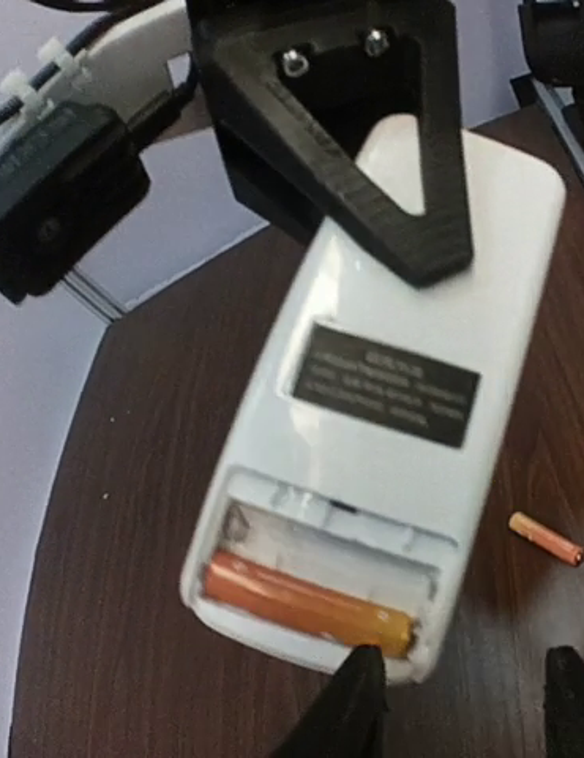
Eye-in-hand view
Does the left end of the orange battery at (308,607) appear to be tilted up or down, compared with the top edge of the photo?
up
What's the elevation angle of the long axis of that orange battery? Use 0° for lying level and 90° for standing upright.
37°
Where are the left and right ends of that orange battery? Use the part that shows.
(206,571) and (411,638)
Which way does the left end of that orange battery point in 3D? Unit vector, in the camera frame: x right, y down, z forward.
x=-0.93, y=-0.30, z=0.22
